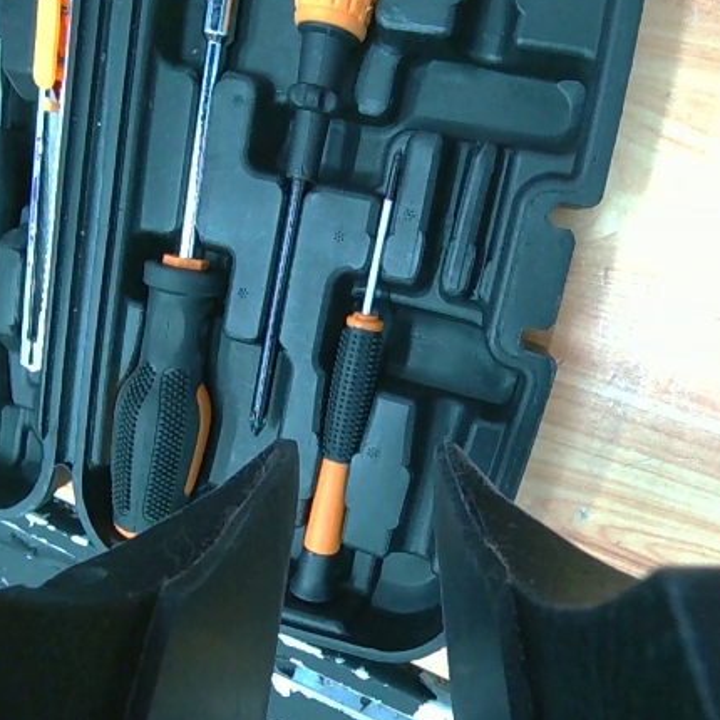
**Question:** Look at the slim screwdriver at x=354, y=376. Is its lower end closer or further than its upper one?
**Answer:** Further.

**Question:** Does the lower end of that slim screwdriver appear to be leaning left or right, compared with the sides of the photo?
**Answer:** Left.

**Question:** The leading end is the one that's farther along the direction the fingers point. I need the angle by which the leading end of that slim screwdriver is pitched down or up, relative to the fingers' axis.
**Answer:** 53 deg up.

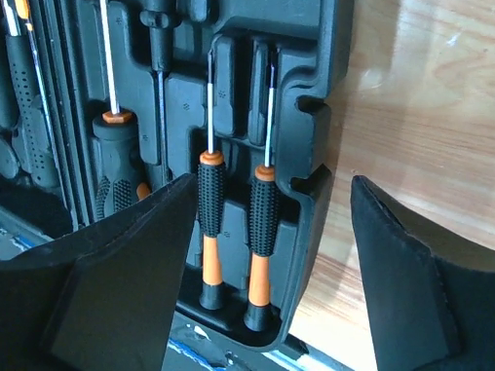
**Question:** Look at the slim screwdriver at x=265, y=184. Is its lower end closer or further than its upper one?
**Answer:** Further.

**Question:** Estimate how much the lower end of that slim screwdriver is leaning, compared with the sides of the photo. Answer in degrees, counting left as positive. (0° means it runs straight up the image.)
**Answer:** 4

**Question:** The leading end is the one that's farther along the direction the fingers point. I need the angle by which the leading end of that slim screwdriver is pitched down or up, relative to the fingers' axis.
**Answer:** 63 deg up.

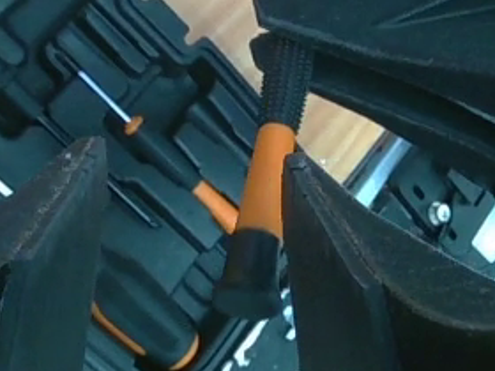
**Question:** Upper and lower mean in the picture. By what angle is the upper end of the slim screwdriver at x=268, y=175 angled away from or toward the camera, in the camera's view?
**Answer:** 39 deg away from the camera.

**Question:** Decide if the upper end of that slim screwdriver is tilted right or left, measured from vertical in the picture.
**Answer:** Right.

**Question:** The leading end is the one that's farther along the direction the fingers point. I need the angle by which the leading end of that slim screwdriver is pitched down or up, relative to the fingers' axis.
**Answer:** 5 deg down.

